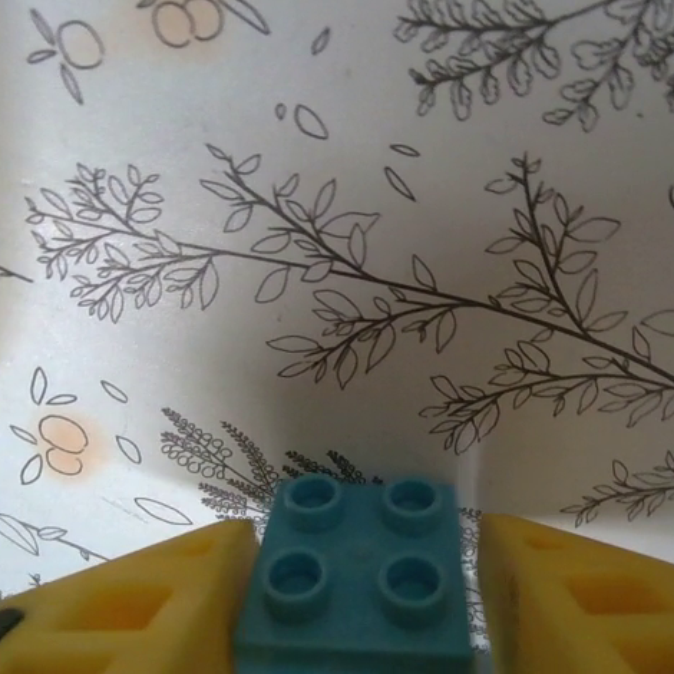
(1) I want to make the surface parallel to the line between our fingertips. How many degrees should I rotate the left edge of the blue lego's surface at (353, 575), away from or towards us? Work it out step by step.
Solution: Normal (right, down, forward): (-0.02, -0.87, -0.48)
Line between the fingertips: (1.00, -0.02, -0.04)
Result: Turn it 1° away from us.
